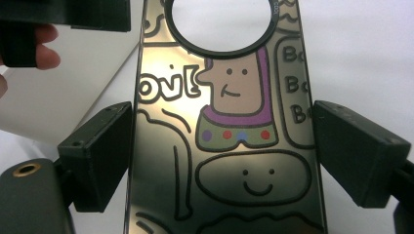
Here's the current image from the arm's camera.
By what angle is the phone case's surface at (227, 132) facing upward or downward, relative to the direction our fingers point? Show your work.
Normal (right, down, forward): (-0.02, -0.25, -0.97)
Fingers: (-0.01, -0.29, 0.96)
Result: 31 degrees upward
